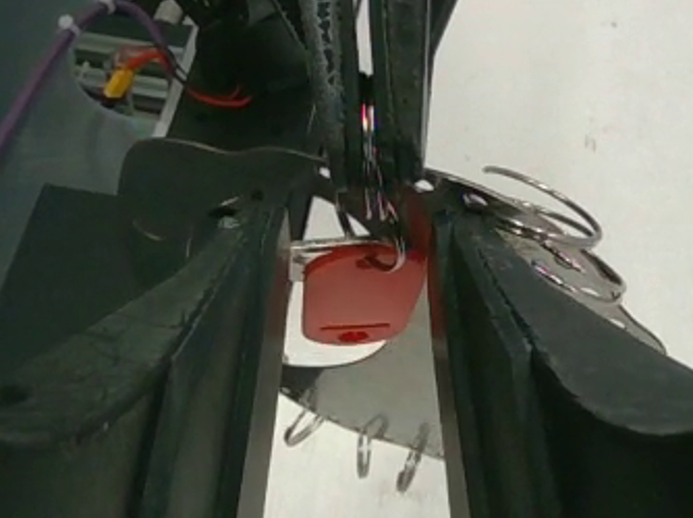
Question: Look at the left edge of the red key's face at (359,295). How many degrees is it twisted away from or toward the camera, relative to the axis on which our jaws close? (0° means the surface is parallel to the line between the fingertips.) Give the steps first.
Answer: Normal (right, down, forward): [0.07, 0.67, -0.74]
Line between the fingertips: [1.00, 0.00, -0.03]
Result: 5° toward.

